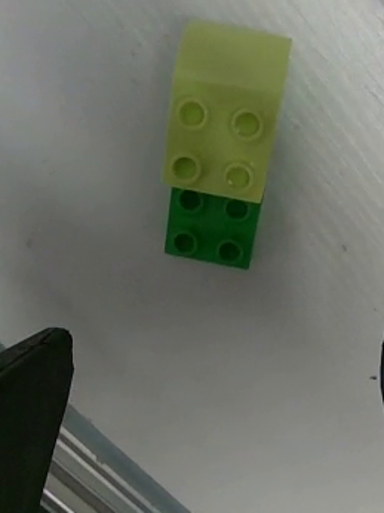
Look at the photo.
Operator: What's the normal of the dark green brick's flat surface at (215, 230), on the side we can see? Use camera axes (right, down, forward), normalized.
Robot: (-0.16, 0.48, -0.86)
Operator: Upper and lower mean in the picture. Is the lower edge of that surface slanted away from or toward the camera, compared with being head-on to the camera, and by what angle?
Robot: Away by 26 degrees
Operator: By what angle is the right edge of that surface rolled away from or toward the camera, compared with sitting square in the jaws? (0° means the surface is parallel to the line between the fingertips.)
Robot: Toward by 4 degrees
